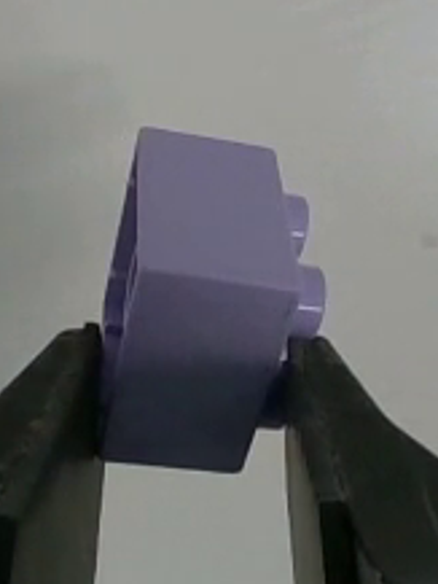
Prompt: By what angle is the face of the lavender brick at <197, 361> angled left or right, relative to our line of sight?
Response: right by 3 deg

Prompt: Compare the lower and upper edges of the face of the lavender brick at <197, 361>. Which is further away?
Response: the lower edge

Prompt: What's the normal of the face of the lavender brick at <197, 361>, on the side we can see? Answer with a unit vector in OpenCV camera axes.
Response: x=0.05, y=0.63, z=-0.77

